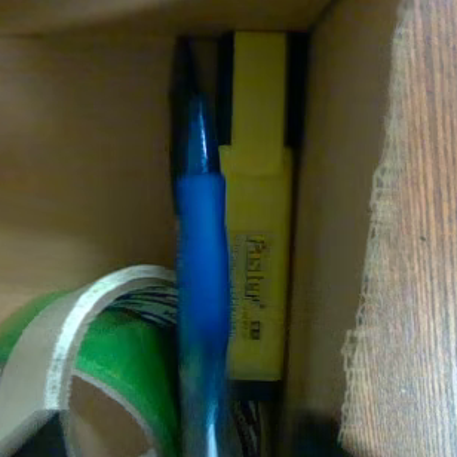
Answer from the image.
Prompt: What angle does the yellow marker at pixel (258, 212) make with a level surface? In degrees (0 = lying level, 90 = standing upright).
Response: 7 degrees.

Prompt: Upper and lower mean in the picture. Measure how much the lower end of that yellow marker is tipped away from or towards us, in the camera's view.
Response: Away from us by 5 degrees.

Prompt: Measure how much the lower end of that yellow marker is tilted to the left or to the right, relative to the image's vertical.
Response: To the left by 1 degree.

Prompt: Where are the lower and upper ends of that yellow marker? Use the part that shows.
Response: (256, 381) and (260, 32)

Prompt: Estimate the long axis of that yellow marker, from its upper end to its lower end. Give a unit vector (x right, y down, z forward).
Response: [0.00, 0.99, 0.10]

